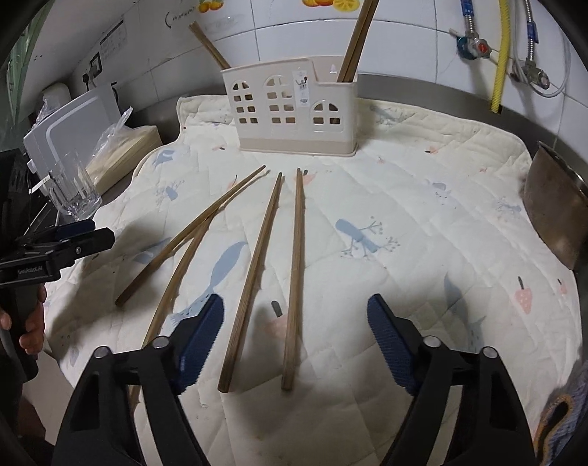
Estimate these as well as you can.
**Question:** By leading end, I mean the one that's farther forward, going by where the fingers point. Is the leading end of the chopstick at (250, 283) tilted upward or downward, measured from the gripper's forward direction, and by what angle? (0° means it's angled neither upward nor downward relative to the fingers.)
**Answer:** 32 degrees up

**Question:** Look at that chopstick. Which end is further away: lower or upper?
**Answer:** upper

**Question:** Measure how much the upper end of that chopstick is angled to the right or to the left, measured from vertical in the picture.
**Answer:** 15 degrees right

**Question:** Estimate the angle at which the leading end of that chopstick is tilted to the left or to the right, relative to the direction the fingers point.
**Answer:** 8 degrees right

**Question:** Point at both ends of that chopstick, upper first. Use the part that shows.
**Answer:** (282, 173) and (224, 393)

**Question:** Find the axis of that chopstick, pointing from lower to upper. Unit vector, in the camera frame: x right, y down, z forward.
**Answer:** x=0.11, y=-0.71, z=0.70

